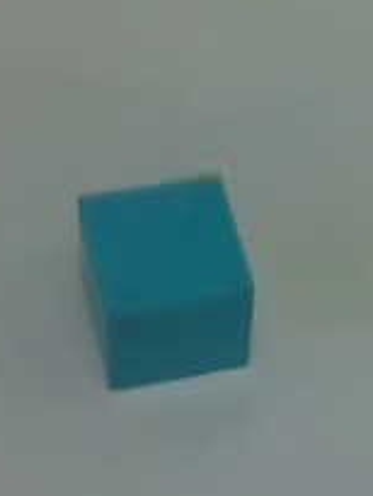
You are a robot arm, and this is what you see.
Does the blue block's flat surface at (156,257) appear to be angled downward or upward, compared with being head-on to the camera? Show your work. Normal (right, down, forward): [-0.02, -0.59, -0.81]
Result: up
